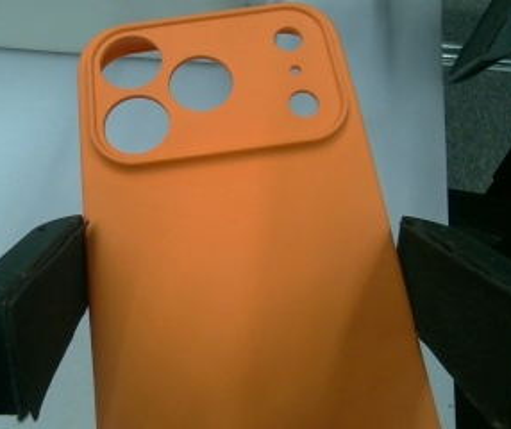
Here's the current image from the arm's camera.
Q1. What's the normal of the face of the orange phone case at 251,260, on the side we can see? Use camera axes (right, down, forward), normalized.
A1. x=0.11, y=-0.25, z=-0.96

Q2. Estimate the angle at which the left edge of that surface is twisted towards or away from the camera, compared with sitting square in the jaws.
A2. 2 degrees away from the camera.

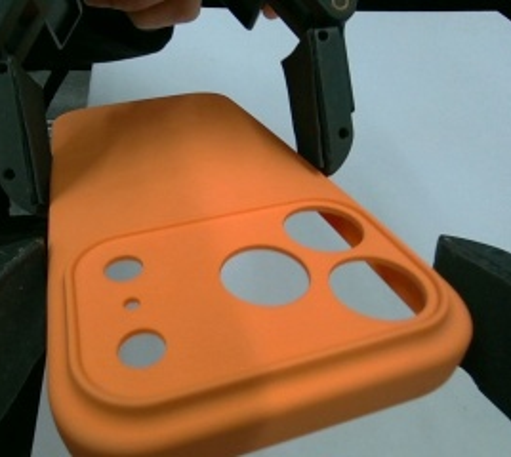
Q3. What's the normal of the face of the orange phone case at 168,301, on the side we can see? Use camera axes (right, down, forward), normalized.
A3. x=0.03, y=-0.81, z=-0.58

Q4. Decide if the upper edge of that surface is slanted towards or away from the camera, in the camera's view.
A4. Away from the camera.

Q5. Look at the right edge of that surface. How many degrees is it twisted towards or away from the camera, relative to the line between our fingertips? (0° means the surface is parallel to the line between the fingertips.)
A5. 3 degrees towards the camera.

